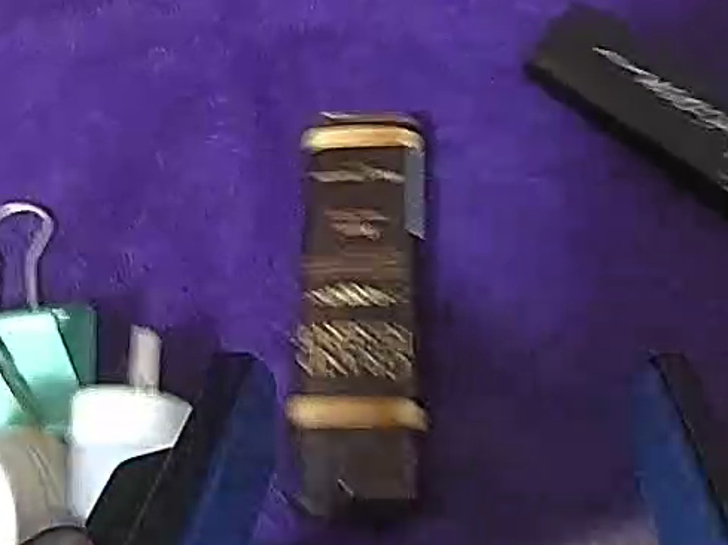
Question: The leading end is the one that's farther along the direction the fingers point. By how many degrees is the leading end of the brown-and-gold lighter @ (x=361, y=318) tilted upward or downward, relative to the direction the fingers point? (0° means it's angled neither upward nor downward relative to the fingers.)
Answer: 43 deg upward

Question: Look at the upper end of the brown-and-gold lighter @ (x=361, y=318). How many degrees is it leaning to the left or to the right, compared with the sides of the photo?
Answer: 2 deg to the right

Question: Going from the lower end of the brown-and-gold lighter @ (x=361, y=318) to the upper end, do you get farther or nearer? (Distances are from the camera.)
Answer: farther

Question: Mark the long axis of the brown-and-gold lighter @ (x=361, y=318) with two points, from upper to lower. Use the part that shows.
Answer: (x=371, y=113) and (x=355, y=521)

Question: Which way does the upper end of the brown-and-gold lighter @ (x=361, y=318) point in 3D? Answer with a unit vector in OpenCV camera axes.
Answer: x=0.04, y=-0.92, z=0.40

